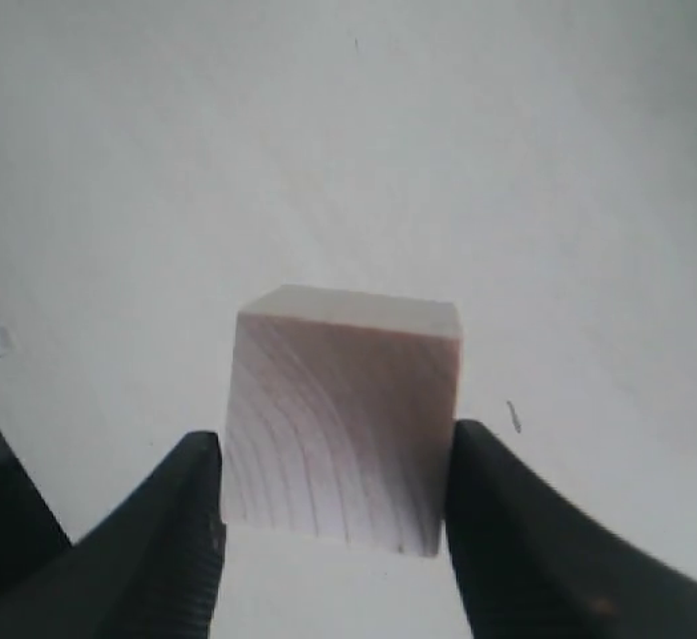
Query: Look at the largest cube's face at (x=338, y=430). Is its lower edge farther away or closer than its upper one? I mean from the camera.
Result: farther away
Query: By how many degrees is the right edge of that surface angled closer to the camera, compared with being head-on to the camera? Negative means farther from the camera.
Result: 9
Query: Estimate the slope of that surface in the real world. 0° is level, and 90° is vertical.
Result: 5 degrees
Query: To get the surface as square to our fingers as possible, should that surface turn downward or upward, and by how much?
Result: turn it downward by 17 degrees
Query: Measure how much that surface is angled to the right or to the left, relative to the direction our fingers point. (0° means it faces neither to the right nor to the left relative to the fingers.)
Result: to the left by 12 degrees
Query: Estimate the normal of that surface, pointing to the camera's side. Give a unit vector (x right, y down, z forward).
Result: x=-0.13, y=0.09, z=-0.99
